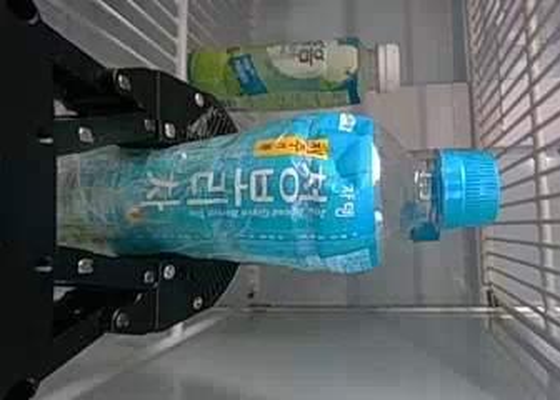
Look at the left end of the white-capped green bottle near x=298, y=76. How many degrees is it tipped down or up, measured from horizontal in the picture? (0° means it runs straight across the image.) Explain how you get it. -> Ends: left x=189, y=84; right x=399, y=69
Result: Down by 4°
